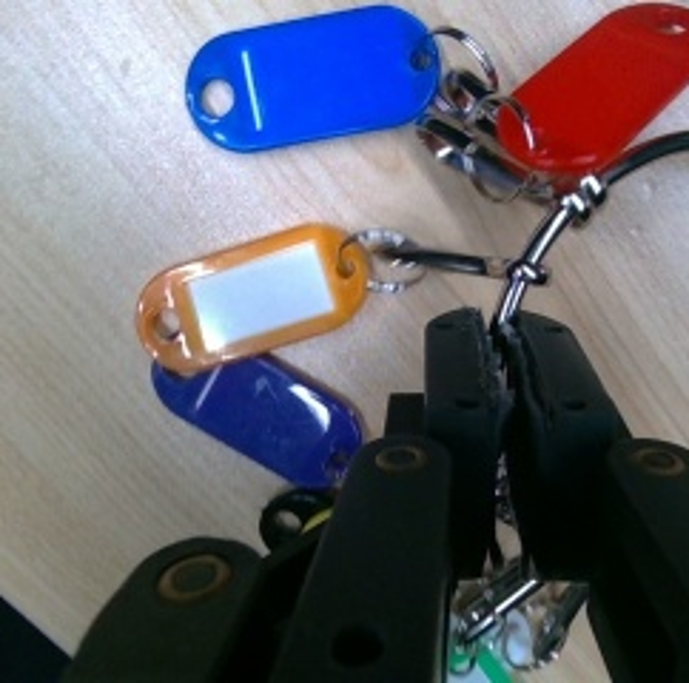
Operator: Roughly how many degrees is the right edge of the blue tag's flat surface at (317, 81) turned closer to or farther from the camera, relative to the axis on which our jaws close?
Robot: 3° farther
